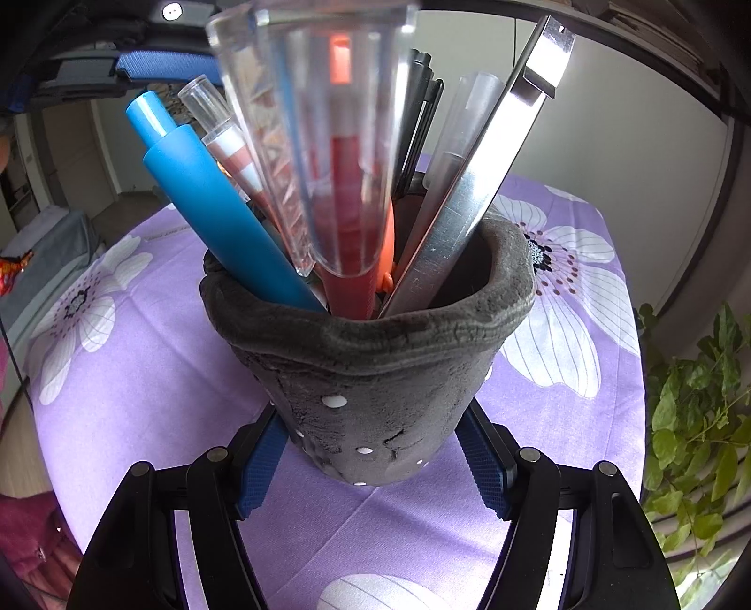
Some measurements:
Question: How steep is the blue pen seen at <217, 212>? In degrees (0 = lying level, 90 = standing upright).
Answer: 69°

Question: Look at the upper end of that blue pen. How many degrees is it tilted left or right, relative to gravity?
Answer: 19° left

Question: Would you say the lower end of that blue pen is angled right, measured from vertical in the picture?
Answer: Yes

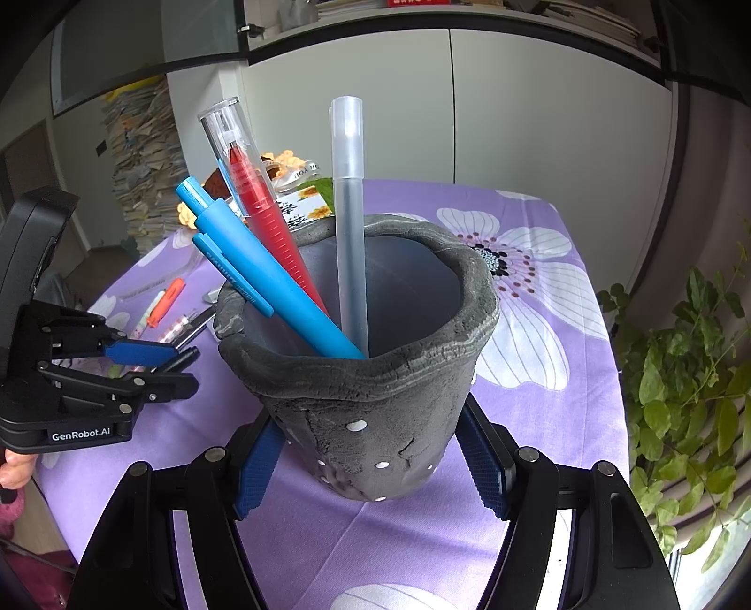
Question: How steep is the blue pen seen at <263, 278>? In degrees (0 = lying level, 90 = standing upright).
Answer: 59°

